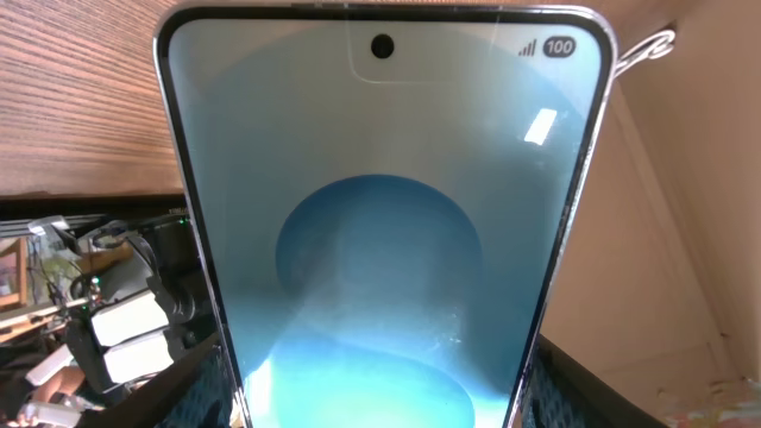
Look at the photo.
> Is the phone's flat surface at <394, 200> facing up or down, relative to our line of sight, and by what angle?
23° down
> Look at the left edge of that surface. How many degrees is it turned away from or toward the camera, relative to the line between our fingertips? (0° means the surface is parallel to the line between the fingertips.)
1° away
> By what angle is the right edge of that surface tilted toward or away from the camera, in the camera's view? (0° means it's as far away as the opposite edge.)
0°
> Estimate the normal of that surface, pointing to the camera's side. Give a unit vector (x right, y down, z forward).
[-0.02, 0.43, -0.90]
